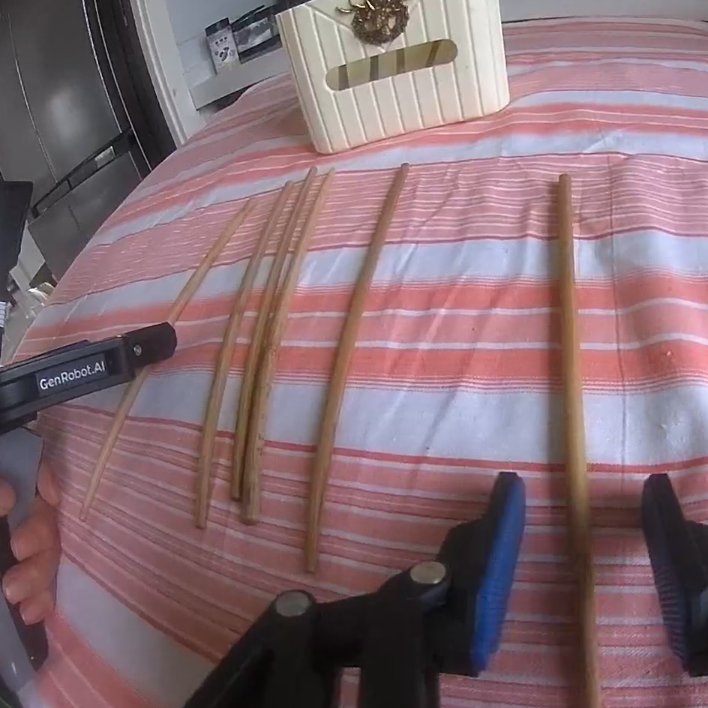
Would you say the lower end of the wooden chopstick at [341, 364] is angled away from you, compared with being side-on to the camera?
Nope.
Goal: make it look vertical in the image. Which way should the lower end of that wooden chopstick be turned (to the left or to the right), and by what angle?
Turn it 13° right.
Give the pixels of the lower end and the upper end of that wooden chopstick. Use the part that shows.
[309, 572] and [406, 163]
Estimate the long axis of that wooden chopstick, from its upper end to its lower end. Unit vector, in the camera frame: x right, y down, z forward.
x=-0.18, y=0.77, z=-0.61
